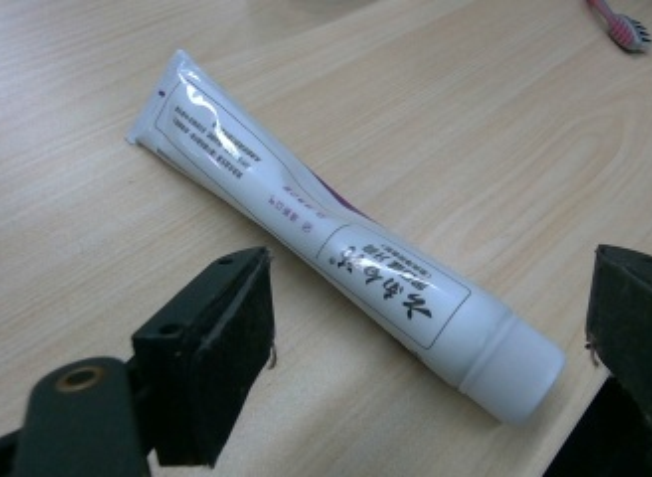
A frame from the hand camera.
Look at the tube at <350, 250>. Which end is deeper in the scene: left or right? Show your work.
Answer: Ends: right <541, 399>; left <143, 90>
Axis, left to right (right, down, forward): (0.69, 0.55, -0.47)
Result: the left end
